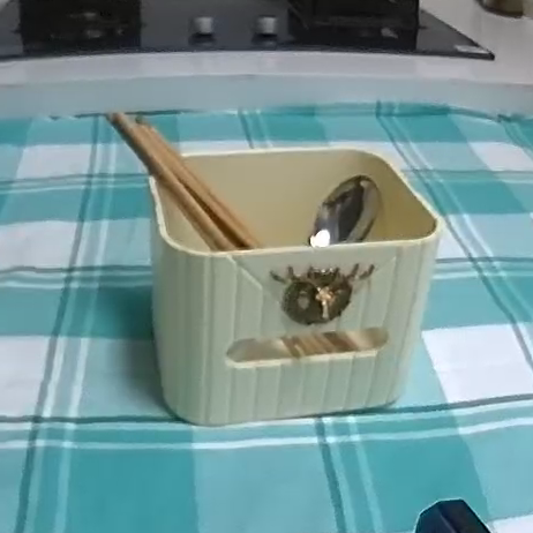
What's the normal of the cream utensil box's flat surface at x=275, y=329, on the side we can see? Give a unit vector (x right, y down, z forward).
x=0.22, y=0.54, z=-0.81
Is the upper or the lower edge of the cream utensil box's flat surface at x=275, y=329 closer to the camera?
upper
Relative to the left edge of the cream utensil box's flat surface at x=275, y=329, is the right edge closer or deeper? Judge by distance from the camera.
deeper
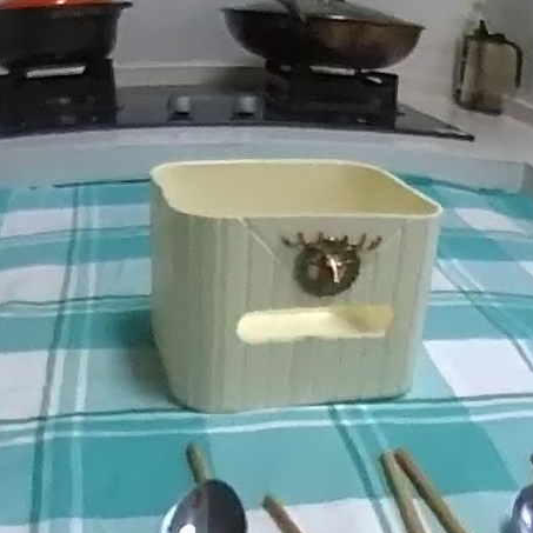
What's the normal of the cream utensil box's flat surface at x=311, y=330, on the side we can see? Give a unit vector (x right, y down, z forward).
x=0.28, y=0.37, z=-0.88
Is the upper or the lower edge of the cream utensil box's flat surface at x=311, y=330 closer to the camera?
upper
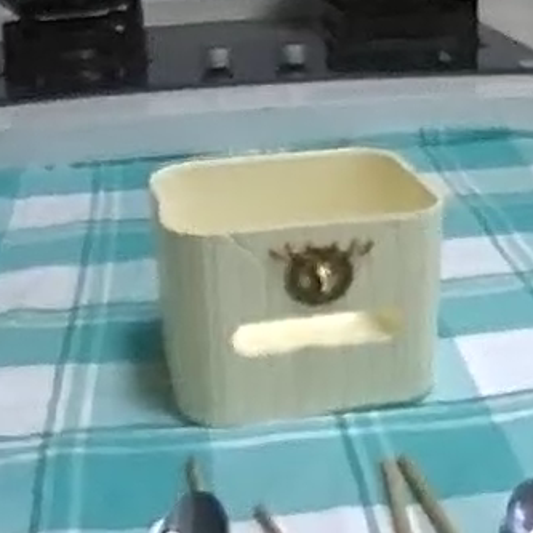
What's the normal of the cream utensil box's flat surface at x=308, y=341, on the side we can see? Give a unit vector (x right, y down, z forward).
x=0.19, y=0.40, z=-0.90
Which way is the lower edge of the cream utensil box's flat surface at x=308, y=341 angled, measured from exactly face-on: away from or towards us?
away
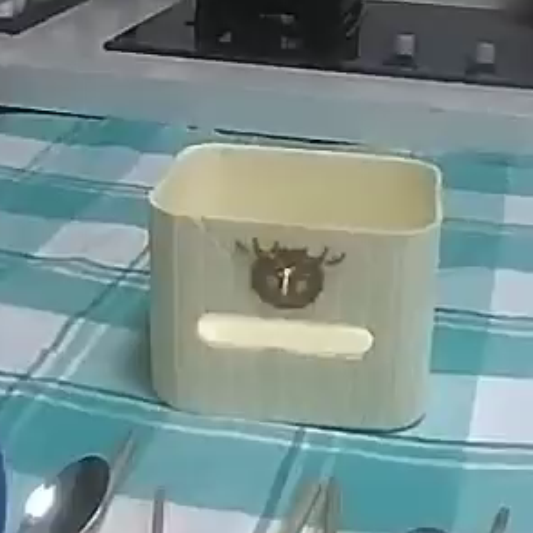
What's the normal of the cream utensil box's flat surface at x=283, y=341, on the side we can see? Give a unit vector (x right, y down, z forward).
x=-0.14, y=0.41, z=-0.90
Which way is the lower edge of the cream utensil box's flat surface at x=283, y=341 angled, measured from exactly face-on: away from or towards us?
away
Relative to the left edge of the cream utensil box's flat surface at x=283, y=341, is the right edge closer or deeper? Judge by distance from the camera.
closer
